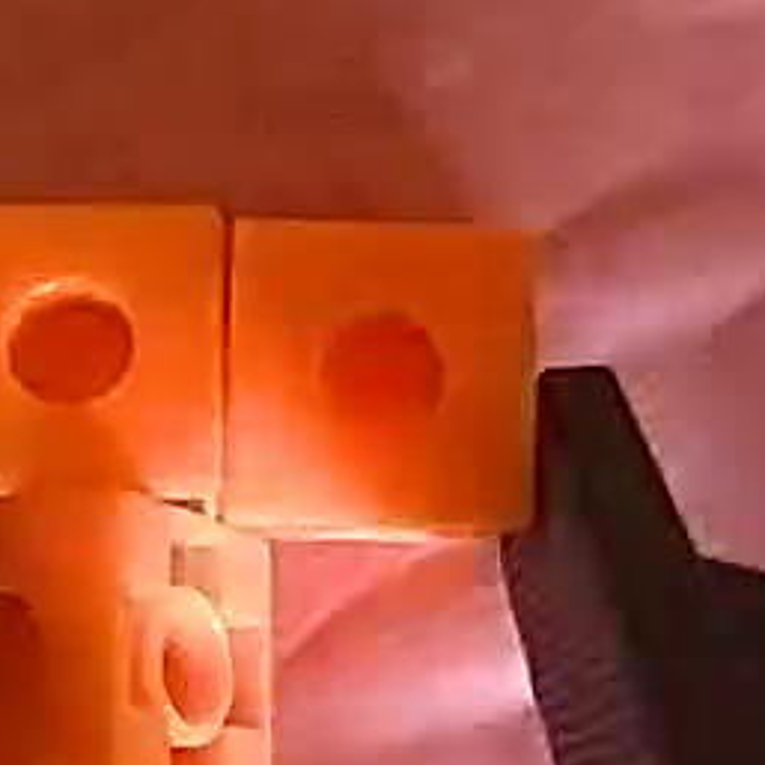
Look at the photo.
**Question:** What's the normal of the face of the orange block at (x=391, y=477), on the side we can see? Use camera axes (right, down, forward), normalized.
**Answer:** (0.19, -0.14, -0.97)

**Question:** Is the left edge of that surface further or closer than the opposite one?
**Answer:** Closer

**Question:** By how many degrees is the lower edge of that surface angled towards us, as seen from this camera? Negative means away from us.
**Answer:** 5

